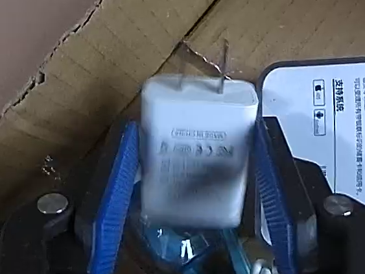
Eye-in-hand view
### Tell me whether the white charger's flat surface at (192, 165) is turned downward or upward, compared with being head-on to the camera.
Down

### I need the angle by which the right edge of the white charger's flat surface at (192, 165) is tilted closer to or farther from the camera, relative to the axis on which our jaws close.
1 degree closer

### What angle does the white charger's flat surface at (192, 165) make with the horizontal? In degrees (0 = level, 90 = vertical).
27 degrees

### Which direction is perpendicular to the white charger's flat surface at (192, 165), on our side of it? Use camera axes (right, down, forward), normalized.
(-0.04, 0.33, -0.94)

